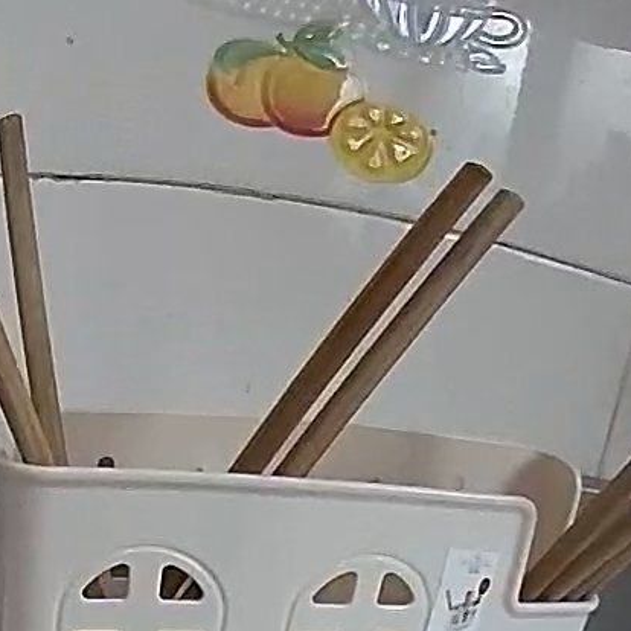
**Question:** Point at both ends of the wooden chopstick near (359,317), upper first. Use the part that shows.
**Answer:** (481,164) and (241,477)

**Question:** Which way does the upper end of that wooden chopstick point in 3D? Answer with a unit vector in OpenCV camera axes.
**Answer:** (0.56, -0.82, -0.14)

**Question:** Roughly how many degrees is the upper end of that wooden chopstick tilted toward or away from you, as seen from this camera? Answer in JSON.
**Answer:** {"direction": "toward", "degrees": 7}

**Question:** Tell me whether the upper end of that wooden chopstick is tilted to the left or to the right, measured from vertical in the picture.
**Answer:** right

